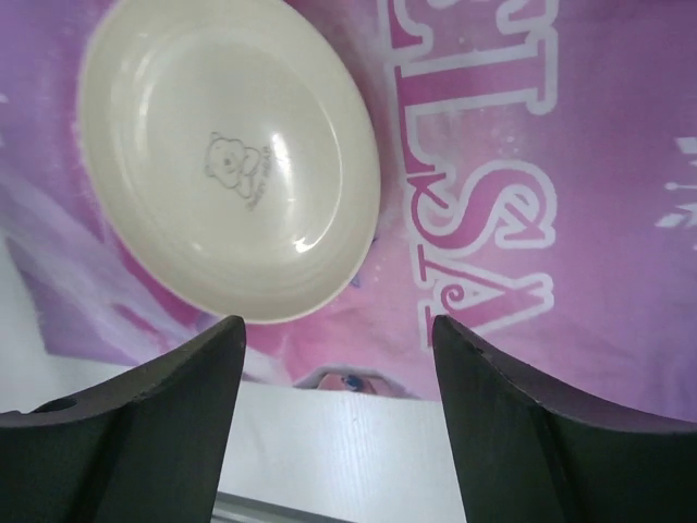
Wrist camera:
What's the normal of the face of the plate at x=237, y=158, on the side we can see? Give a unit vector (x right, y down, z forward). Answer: [-0.33, 0.41, -0.85]
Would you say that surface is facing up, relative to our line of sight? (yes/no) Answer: no
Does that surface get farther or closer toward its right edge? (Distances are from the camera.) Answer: closer
